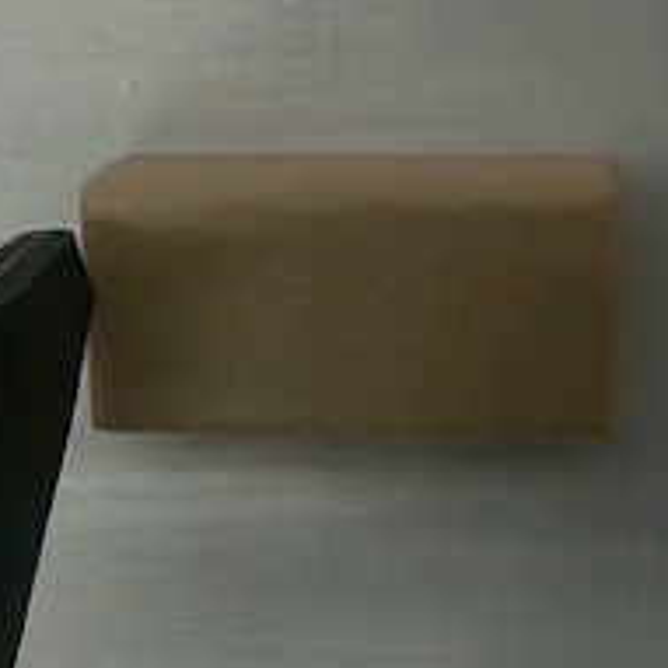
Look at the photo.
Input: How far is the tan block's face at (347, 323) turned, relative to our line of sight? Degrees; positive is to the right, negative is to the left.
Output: -7
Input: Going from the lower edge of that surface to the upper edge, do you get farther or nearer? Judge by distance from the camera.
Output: Nearer.
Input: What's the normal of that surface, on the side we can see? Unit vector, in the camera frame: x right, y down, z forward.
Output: (-0.12, 0.33, -0.94)
